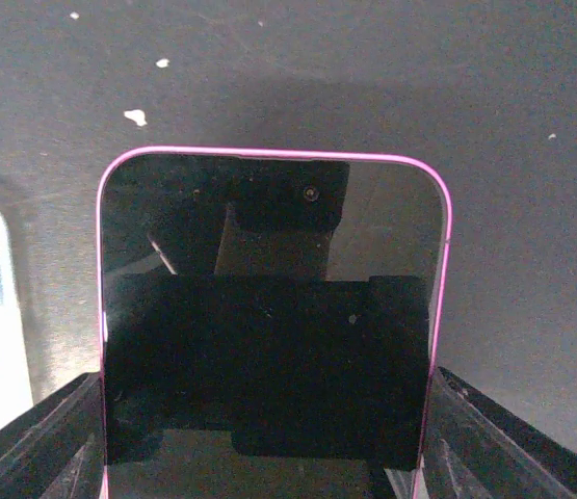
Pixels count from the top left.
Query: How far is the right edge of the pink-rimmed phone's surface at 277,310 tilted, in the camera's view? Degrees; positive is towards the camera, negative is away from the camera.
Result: -4
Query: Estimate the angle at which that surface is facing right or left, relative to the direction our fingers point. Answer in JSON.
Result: {"direction": "right", "degrees": 2}
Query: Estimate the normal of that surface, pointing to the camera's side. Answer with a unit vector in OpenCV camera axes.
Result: x=0.10, y=0.02, z=-1.00
